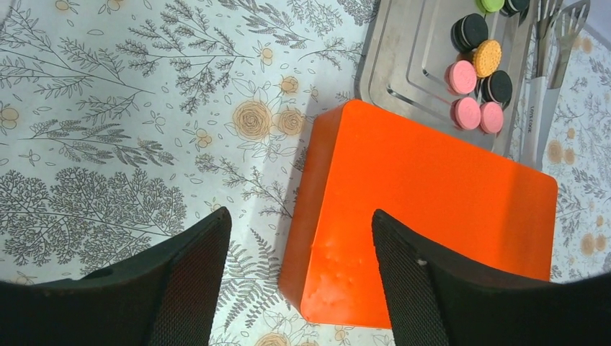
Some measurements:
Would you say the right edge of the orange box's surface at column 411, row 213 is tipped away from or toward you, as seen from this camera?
away

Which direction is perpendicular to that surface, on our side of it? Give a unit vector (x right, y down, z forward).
x=0.36, y=-0.02, z=-0.93

